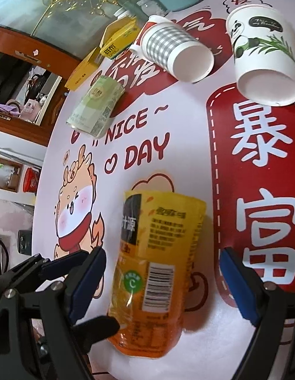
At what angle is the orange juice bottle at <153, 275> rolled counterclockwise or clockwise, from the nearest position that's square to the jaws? 8° clockwise.
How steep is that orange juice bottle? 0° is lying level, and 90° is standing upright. 0°.
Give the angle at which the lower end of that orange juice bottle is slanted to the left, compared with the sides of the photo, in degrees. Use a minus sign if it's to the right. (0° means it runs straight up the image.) 8
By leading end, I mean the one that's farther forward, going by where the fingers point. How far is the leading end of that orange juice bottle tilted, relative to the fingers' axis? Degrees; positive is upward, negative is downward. 69
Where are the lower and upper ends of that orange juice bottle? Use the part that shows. <142, 357> and <165, 191>
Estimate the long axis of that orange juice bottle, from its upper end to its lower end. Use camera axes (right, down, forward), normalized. [-0.15, 0.98, -0.16]
